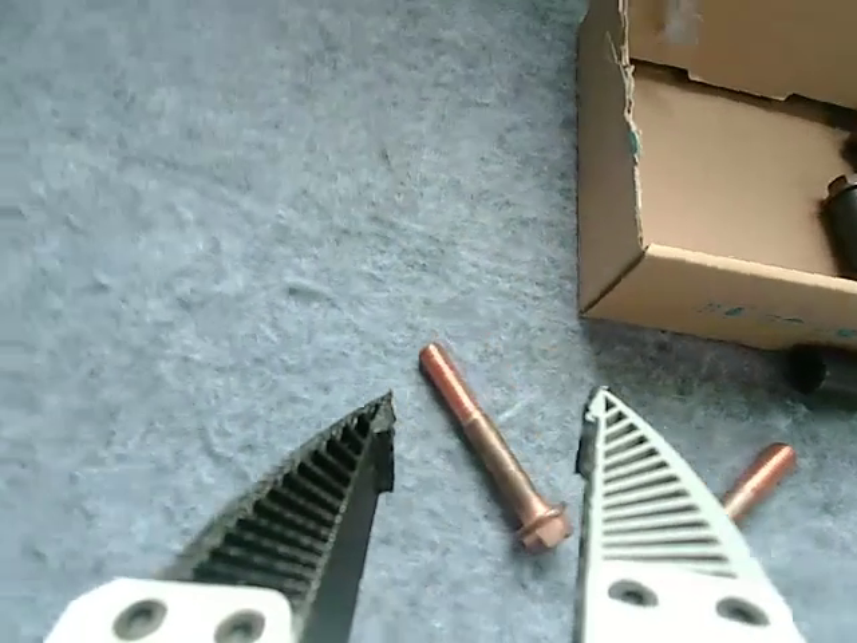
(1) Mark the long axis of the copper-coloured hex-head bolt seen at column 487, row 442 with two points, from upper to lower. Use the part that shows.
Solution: column 426, row 346 and column 555, row 546
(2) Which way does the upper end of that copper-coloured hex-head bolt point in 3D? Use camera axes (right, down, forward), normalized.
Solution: [-0.52, -0.79, 0.33]
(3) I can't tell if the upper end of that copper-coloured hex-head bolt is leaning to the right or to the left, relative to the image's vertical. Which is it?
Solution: To the left.
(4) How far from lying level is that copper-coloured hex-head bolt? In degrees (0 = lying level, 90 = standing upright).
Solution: 5 degrees.
